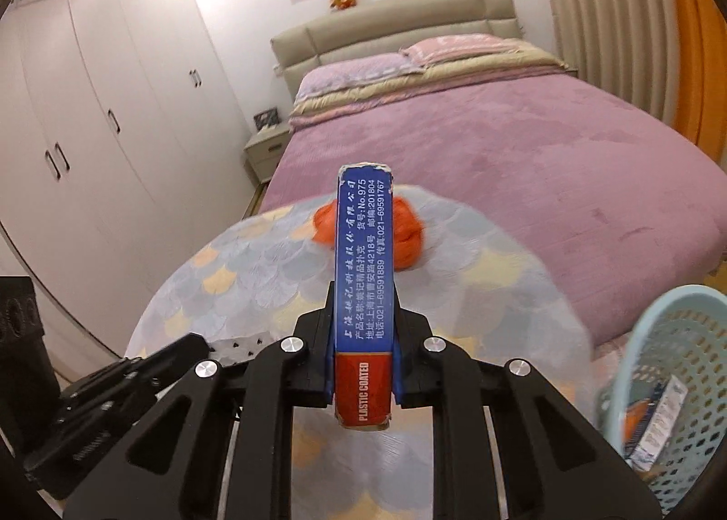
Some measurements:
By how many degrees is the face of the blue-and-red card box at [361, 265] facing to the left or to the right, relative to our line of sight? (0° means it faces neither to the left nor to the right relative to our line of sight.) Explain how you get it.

Normal (right, down, forward): [0.08, -0.08, -0.99]
Result: 4° to the right

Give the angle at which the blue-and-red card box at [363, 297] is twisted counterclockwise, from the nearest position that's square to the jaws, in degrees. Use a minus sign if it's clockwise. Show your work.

Ends: upper [362, 163]; lower [363, 429]
Axis, lower to upper (right, down, forward): [0.00, -1.00, 0.07]
Fingers: [0.00, -0.37, 0.93]
Result: 0

